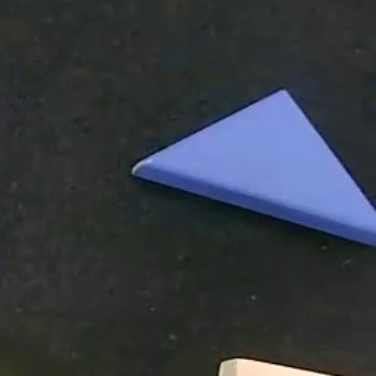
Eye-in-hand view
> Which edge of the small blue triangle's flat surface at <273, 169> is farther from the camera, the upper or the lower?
Upper
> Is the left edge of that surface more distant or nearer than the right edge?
Nearer
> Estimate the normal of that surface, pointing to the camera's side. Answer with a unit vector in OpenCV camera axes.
(0.37, -0.29, -0.88)
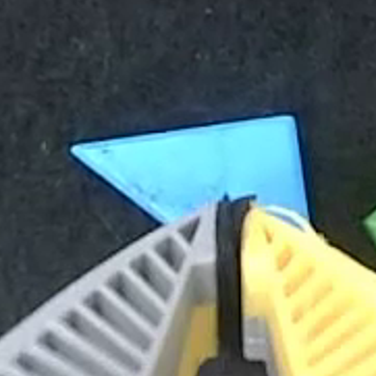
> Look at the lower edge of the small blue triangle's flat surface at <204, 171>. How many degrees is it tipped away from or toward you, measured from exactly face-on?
0°
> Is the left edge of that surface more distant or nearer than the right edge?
More distant
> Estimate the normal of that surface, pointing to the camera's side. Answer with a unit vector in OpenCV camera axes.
(-0.19, 0.01, -0.98)
